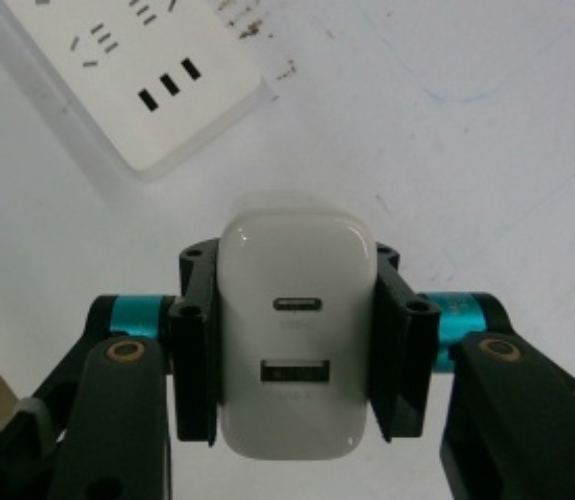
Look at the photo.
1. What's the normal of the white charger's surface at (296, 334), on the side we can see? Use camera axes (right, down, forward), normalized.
(0.09, 0.22, -0.97)
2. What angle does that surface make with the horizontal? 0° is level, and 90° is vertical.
15°
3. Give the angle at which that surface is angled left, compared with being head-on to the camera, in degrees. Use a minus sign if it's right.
-7
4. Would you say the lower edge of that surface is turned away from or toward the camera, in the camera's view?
Away
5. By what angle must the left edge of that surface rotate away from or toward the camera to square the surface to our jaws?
Turn it toward the camera by 1°
